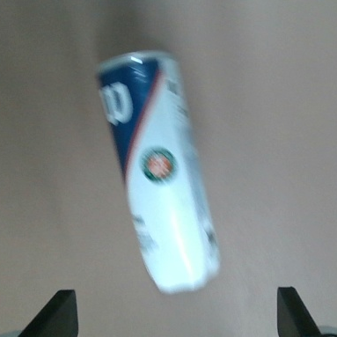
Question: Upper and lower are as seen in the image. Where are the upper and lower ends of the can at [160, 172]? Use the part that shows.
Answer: [129, 53] and [191, 290]

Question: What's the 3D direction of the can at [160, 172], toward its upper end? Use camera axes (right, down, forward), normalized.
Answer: [-0.25, -0.96, -0.11]

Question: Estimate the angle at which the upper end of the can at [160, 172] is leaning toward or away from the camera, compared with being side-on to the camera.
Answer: Toward by 7°.

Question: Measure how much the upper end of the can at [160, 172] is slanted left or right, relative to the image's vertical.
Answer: Left by 15°.

